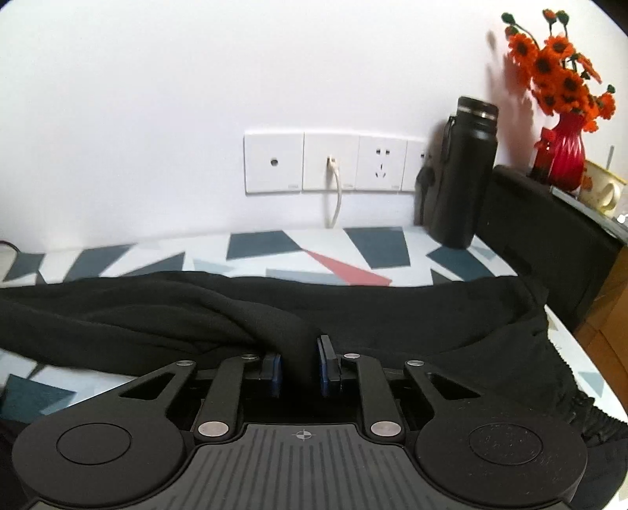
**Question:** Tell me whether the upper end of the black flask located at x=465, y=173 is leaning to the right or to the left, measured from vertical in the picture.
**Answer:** to the right

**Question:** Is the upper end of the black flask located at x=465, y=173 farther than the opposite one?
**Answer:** no

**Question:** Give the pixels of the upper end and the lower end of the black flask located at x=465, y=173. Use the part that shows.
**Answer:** x=475, y=99 and x=448, y=246

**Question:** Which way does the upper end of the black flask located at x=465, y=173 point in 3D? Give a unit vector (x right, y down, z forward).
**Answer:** x=0.02, y=-0.86, z=-0.52

